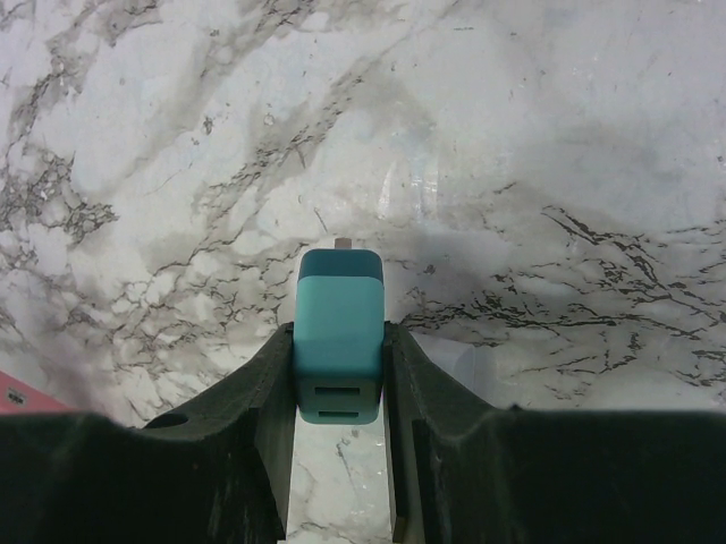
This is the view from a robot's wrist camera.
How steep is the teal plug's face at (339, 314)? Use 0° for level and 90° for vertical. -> 56 degrees
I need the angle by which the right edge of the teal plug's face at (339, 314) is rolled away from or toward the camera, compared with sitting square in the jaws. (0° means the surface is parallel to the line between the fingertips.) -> away by 2 degrees
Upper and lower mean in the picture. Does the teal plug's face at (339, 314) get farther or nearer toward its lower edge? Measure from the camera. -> nearer
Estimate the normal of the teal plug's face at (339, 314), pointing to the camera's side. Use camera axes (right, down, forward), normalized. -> x=0.01, y=-0.60, z=-0.80
